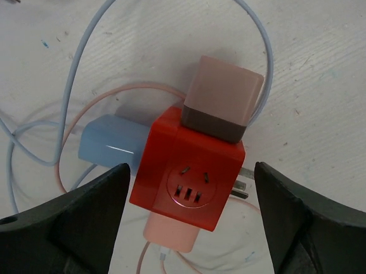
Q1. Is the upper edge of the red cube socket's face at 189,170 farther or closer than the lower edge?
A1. Closer.

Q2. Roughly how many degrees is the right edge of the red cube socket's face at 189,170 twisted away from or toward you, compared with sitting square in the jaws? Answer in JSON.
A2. {"direction": "toward", "degrees": 3}

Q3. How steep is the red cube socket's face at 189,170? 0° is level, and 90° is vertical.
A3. 8°.

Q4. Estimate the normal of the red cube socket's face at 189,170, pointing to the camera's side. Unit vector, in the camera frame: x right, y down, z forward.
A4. (-0.13, 0.29, -0.95)

